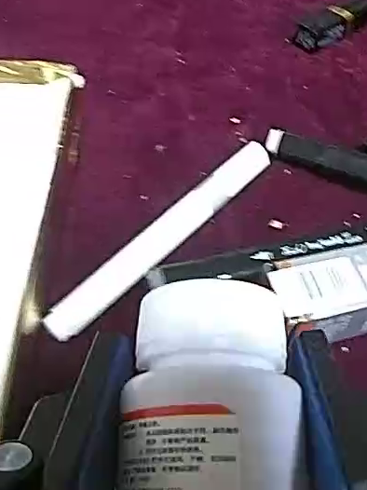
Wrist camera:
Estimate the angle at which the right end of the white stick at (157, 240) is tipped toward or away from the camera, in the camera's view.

25° away

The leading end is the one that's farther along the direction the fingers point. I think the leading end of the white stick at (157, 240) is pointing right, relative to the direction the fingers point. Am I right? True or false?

True

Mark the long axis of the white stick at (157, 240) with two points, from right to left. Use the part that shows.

(265, 147) and (50, 333)

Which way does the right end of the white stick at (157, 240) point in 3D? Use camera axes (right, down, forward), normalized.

(0.67, -0.60, 0.43)

